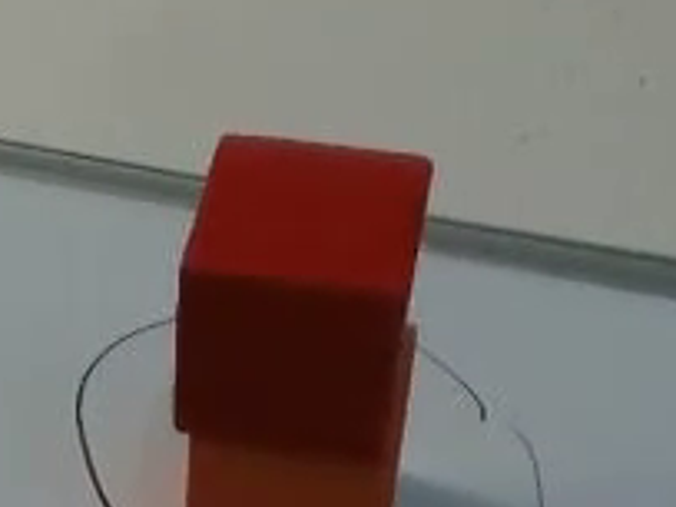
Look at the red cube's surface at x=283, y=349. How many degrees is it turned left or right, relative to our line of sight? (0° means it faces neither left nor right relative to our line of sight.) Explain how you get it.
Normal (right, down, forward): (-0.11, 0.63, -0.77)
Result: Left by 10 deg

